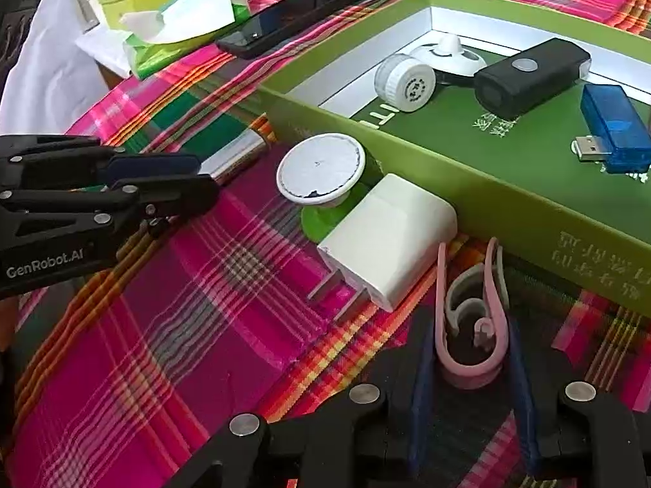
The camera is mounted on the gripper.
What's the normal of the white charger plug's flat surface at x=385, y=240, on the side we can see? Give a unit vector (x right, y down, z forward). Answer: (-0.31, -0.51, -0.80)
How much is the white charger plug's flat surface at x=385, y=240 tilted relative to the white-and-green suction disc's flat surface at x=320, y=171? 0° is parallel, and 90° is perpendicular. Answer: 2 degrees
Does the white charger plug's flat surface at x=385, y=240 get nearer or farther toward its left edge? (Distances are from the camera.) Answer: farther
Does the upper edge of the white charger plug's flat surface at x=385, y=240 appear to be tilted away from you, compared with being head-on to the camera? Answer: yep
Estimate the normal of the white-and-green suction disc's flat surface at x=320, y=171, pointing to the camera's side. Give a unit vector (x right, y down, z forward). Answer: (-0.34, -0.52, -0.78)
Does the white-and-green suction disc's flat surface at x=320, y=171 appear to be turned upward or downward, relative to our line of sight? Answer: up
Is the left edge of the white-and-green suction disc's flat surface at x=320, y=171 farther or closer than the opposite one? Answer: farther
